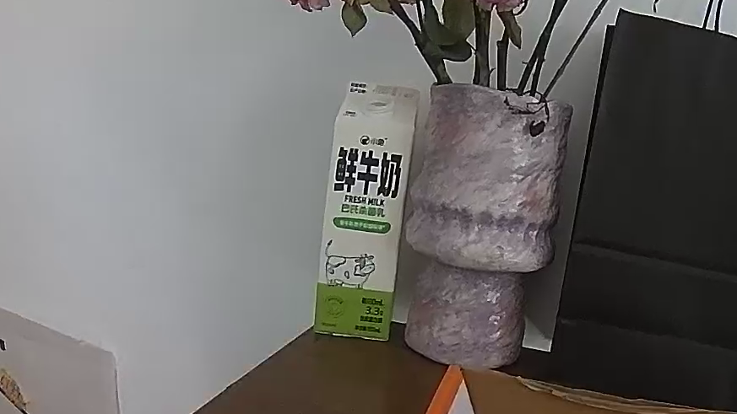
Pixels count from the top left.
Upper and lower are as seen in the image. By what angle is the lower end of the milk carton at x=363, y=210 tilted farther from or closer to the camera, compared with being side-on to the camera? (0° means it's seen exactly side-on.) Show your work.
Ends: lower x=351, y=337; upper x=378, y=84
Axis, upper to lower (right, down, forward): x=-0.10, y=0.99, z=0.12
Result: 8° farther
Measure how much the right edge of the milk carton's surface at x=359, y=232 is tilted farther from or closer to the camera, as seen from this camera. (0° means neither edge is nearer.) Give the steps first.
Normal (right, down, forward): x=-0.11, y=0.12, z=-0.99
Result: 7° closer
